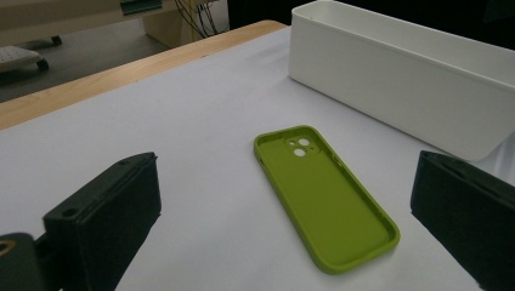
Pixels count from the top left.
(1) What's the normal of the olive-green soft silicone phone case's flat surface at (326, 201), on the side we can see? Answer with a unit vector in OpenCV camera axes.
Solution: (0.06, -0.71, -0.70)
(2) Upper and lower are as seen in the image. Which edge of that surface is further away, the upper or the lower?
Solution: the upper edge
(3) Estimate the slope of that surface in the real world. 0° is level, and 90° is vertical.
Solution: 1 degree
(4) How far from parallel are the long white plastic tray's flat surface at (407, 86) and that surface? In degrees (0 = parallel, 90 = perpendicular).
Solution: 87 degrees
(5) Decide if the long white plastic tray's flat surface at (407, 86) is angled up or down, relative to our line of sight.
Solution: down
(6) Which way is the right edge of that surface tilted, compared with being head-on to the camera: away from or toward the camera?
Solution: toward the camera
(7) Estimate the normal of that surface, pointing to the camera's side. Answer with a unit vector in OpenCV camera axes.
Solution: (-0.66, 0.53, -0.53)
